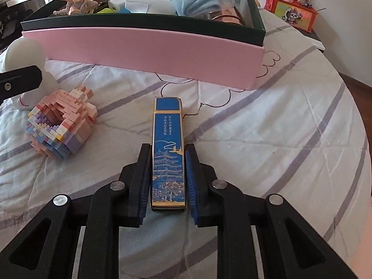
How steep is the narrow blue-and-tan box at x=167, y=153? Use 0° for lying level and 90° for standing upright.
3°
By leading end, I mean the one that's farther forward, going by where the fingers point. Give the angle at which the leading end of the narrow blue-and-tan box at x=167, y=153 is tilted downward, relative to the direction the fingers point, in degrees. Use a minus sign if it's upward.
-32
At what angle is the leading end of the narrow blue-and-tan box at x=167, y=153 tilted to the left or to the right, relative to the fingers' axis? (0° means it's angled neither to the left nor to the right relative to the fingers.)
0°
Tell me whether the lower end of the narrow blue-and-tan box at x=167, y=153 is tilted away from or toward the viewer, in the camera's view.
toward
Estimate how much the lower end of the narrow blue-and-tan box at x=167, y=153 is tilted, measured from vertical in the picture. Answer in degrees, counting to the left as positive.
0
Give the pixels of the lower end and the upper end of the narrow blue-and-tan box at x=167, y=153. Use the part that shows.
x=167, y=210 and x=167, y=97
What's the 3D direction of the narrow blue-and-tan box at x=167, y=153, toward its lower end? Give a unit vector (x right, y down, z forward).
[0.06, 0.84, -0.53]
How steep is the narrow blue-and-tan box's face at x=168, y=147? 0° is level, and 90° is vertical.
4°
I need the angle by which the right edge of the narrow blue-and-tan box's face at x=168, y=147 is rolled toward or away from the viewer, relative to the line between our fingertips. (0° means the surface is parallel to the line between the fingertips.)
0°
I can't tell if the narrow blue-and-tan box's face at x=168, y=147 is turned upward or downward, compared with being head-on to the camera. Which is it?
up
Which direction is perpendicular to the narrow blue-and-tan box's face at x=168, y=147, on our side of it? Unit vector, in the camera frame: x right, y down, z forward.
[0.08, -0.54, -0.84]
